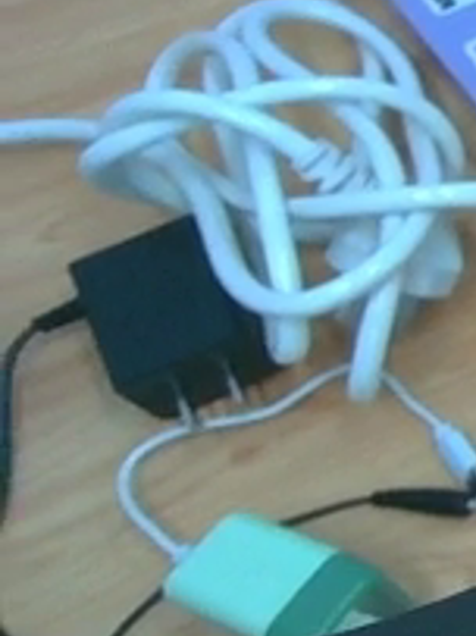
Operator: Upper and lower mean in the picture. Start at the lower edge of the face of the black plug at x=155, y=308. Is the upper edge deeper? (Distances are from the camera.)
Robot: Yes
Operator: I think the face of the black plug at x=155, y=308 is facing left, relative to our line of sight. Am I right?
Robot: Yes
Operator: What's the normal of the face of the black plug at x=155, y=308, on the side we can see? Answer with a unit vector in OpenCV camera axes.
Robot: [-0.43, -0.48, -0.76]
